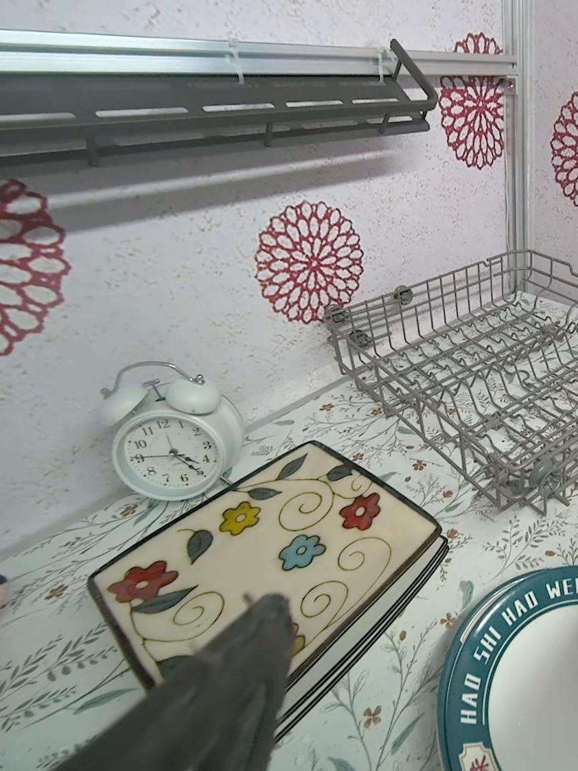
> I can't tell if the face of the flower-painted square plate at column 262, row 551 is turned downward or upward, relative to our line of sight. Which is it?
Up.
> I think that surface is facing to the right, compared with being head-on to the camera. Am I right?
No.
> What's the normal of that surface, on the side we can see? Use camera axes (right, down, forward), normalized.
x=-0.23, y=-0.84, z=-0.49
